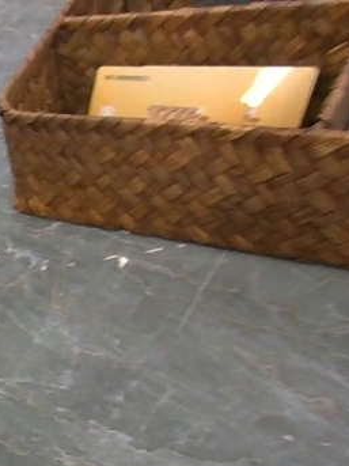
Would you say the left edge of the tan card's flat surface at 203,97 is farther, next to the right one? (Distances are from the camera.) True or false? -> True
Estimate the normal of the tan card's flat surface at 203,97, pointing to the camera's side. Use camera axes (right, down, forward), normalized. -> (-0.23, 0.14, -0.96)
